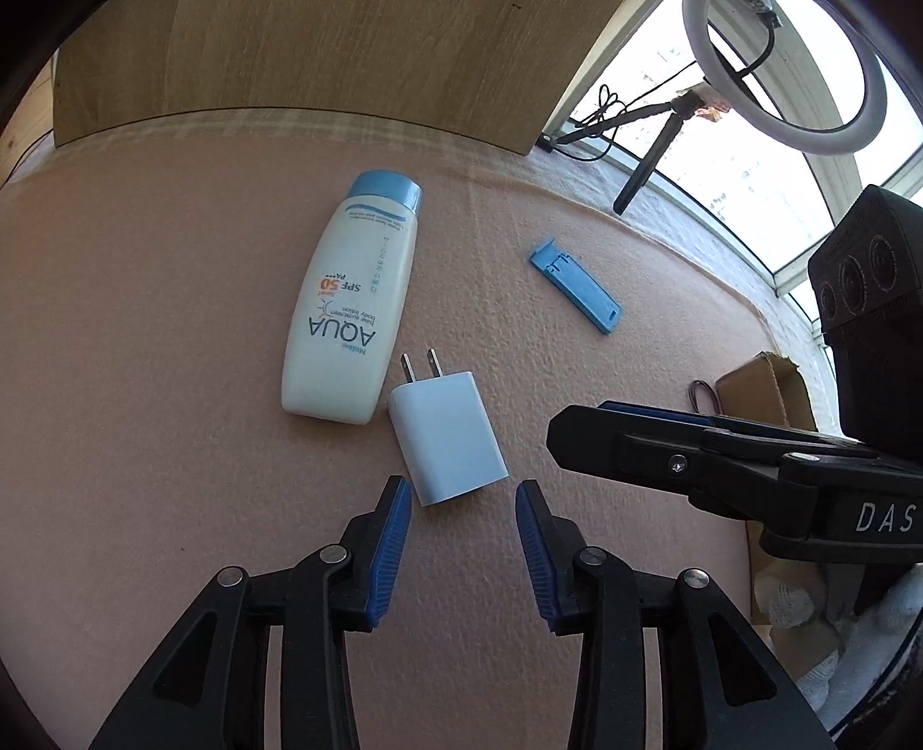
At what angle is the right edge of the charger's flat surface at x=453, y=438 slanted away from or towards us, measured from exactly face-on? 22° away
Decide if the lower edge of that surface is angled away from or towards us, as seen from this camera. Towards
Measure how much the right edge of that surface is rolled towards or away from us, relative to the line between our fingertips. 22° away
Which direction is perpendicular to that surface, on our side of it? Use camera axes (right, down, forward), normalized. [0.38, -0.42, -0.83]
